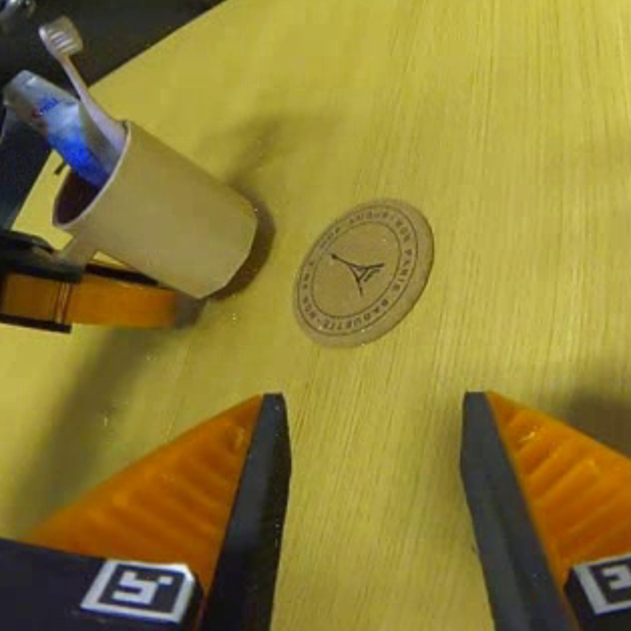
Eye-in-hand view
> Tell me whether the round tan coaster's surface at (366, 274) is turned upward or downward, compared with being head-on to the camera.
Upward.
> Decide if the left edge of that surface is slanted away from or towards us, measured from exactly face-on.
Away from us.
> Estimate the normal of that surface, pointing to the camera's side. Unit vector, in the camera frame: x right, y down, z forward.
[-0.68, -0.36, -0.63]
